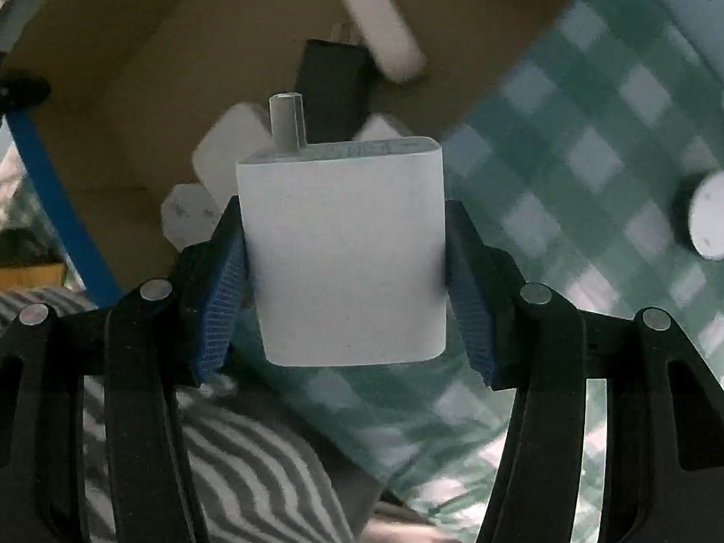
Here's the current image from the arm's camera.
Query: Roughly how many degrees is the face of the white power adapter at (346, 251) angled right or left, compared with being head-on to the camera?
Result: left by 5°
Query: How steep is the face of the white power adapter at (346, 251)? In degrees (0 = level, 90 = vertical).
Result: 12°
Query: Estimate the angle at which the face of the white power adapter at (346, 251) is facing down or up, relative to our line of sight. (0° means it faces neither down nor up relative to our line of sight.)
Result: down by 21°
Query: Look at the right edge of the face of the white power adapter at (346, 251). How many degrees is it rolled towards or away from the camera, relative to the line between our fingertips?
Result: towards by 4°
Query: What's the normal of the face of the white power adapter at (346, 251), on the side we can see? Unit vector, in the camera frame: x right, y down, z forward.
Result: (-0.04, 0.40, -0.92)
